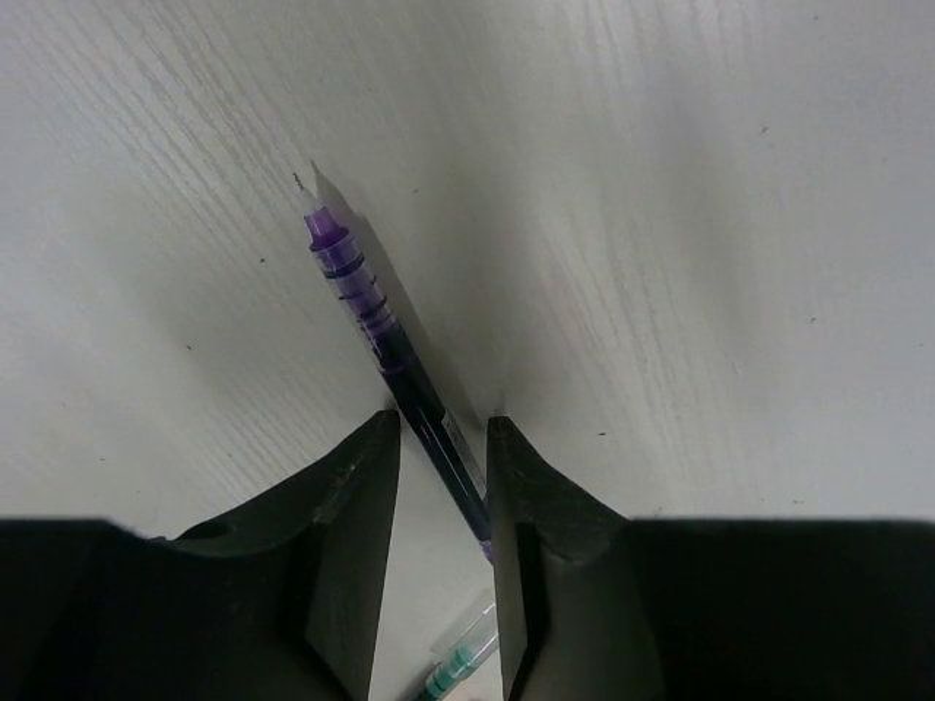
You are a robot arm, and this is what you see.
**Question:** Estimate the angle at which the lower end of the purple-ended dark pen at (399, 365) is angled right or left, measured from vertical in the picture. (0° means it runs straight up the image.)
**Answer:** Right by 29 degrees.

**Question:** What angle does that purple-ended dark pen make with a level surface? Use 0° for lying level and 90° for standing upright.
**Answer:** 1 degree.

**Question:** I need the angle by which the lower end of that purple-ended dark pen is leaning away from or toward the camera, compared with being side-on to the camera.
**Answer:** Away from the camera by 33 degrees.

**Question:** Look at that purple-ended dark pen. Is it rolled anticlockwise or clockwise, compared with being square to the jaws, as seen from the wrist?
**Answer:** Anticlockwise.

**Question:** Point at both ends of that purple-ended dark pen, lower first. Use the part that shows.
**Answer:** (502, 550) and (294, 174)

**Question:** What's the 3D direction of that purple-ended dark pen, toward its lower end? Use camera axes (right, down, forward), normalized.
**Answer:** [0.37, 0.78, 0.51]

